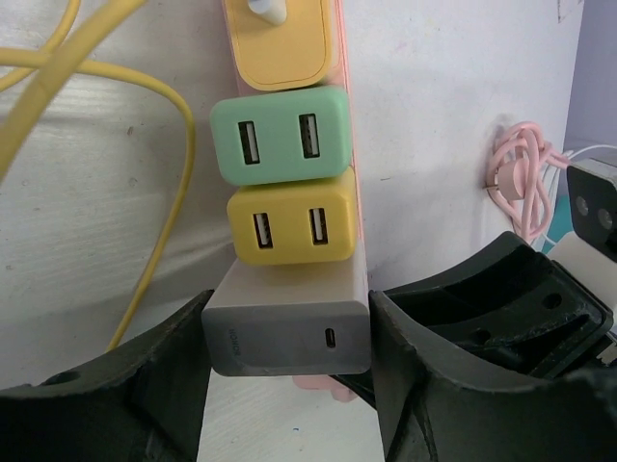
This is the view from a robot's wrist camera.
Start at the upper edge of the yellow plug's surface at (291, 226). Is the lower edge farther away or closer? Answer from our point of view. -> farther away
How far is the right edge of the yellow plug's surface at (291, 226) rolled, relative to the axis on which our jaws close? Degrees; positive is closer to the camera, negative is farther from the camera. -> 7
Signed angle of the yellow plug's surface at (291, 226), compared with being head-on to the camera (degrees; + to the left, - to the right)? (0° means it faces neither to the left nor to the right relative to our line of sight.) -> 10
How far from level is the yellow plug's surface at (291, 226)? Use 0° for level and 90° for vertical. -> 50°
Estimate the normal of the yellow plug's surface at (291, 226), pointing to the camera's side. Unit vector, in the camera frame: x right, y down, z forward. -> x=-0.13, y=0.35, z=-0.93
